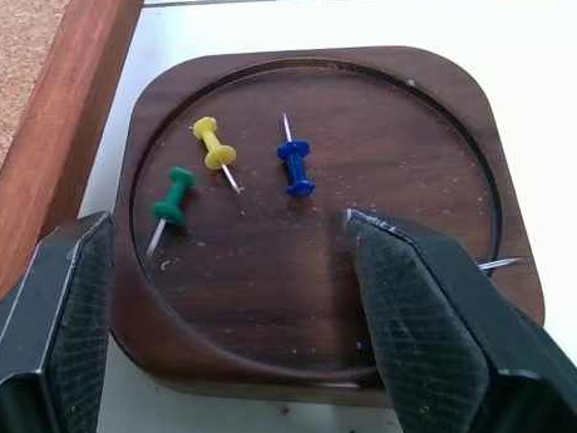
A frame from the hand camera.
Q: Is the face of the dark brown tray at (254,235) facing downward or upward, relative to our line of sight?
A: Up
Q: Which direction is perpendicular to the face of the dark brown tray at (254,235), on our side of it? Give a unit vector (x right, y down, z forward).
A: x=0.04, y=-0.51, z=-0.86
